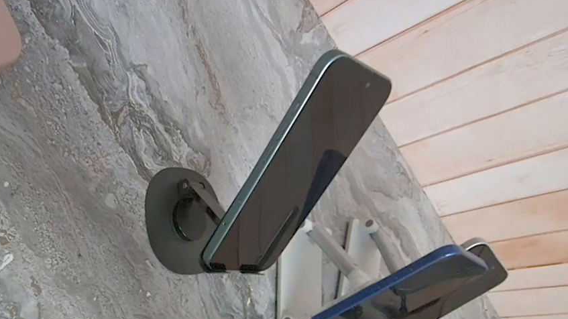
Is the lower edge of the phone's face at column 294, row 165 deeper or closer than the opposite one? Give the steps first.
Normal (right, down, forward): x=0.61, y=0.54, z=-0.58
Result: Deeper
